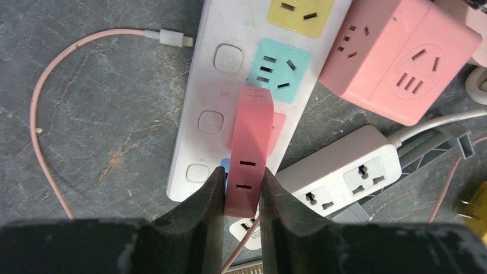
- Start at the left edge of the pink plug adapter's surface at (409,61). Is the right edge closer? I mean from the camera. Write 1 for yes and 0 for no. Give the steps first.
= Normal (right, down, forward): x=0.11, y=0.51, z=-0.85
Result: 0
